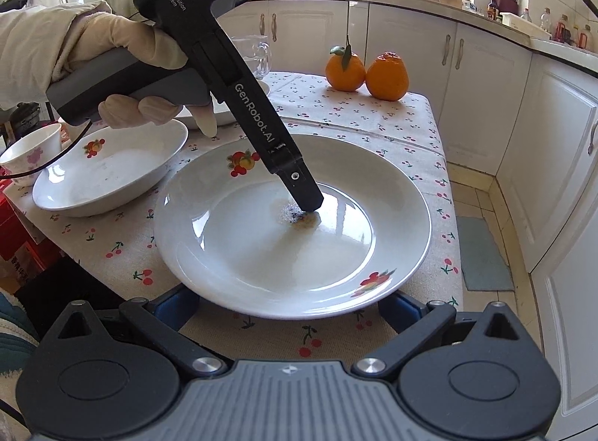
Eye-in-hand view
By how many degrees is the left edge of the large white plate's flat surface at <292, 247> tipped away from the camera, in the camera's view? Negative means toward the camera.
-1
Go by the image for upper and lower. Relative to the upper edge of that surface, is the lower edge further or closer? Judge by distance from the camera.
closer
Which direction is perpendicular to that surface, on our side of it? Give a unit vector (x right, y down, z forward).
(0.03, -0.71, -0.70)
